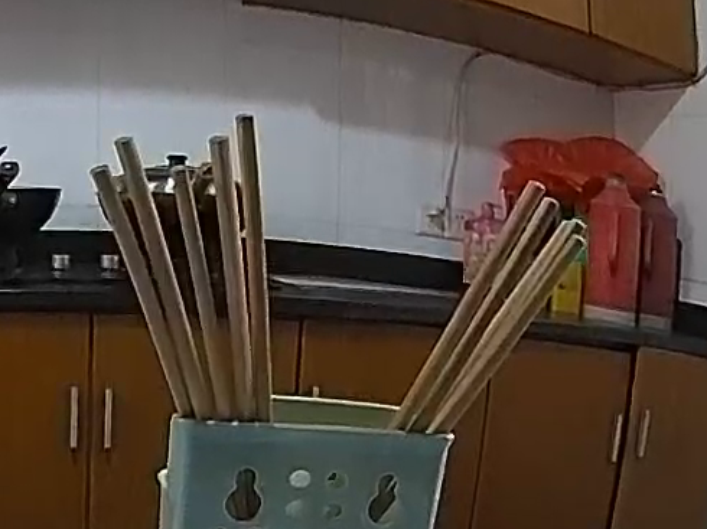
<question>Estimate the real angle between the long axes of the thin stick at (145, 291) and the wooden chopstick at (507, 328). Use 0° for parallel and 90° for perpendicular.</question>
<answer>41°</answer>
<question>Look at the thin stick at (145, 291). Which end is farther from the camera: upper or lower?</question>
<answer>the lower end</answer>
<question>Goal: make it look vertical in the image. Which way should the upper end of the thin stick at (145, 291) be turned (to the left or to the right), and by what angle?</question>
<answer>turn it to the right by 19°</answer>
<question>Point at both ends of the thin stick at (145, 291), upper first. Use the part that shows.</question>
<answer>(99, 165) and (188, 418)</answer>
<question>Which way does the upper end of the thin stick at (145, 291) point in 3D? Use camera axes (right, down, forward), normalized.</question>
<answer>[-0.16, -0.90, -0.41]</answer>
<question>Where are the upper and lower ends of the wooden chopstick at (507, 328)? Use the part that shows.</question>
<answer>(579, 221) and (430, 434)</answer>
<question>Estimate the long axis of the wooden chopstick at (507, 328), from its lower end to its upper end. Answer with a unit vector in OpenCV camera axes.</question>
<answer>[0.51, -0.83, -0.24]</answer>
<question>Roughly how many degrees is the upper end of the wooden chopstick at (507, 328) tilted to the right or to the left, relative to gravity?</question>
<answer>to the right by 28°</answer>
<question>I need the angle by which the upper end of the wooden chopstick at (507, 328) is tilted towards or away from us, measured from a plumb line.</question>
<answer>towards us by 11°</answer>
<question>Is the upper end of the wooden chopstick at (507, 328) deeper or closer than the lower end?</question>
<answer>closer</answer>
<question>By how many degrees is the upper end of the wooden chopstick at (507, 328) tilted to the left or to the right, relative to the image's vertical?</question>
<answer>to the right by 35°</answer>
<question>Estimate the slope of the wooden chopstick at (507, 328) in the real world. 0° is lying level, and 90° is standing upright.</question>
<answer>61°</answer>
